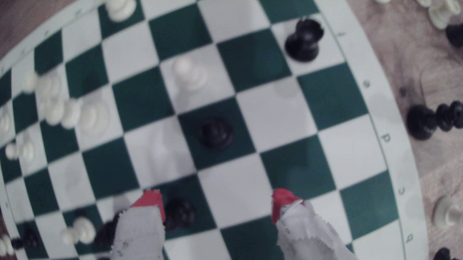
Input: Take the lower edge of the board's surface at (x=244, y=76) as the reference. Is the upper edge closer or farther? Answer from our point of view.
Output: Farther
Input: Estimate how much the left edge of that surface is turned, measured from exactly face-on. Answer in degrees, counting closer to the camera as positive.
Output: -1
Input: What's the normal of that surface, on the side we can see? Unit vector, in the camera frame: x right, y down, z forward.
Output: (-0.06, -0.10, -0.99)
